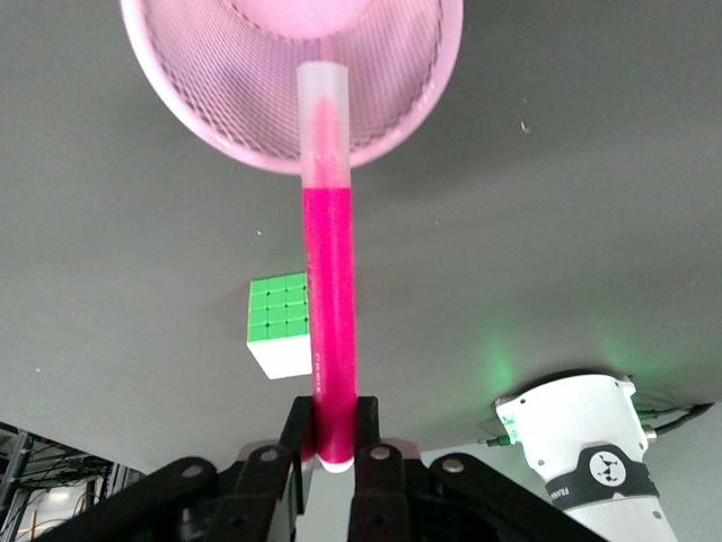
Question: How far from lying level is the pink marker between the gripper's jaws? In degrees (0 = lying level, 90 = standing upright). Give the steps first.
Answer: Ends: upper (x=320, y=62); lower (x=340, y=471)
Axis, lower to upper (right, down, forward): (-0.03, -0.98, -0.22)
Up: (0.09, 0.77, -0.63)
Result: 38°

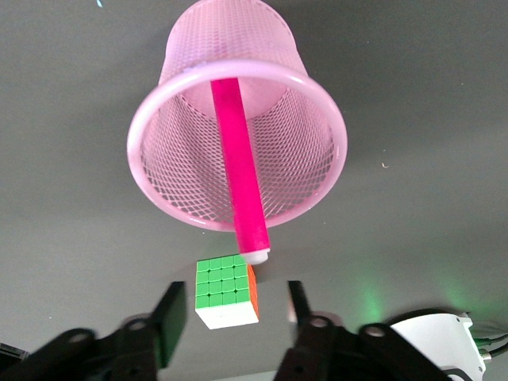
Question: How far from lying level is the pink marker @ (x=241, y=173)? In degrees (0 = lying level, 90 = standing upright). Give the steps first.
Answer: Ends: upper (x=225, y=78); lower (x=256, y=264)
Axis, lower to upper (right, down, forward): (-0.17, -0.96, 0.23)
Up: (0.08, 0.72, -0.69)
Result: 59°

